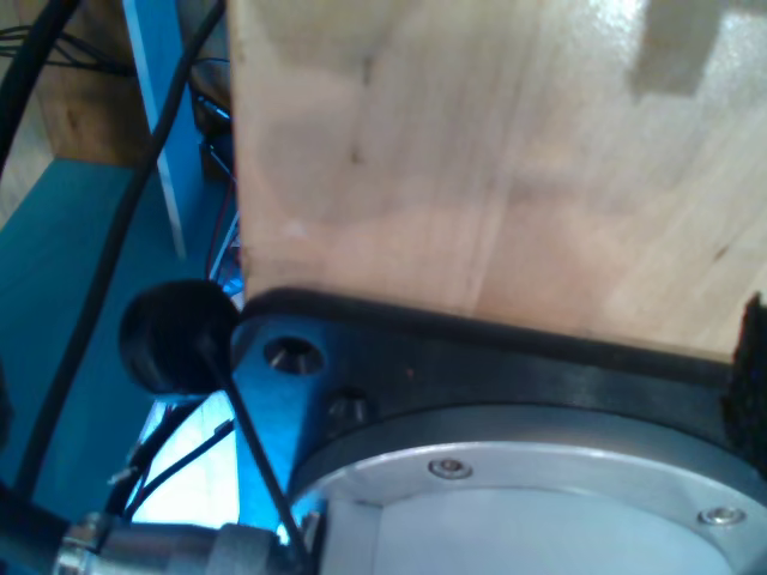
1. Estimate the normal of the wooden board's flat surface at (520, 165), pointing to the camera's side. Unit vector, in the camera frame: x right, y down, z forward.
[-0.13, 0.69, -0.71]
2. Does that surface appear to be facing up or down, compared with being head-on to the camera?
Down.
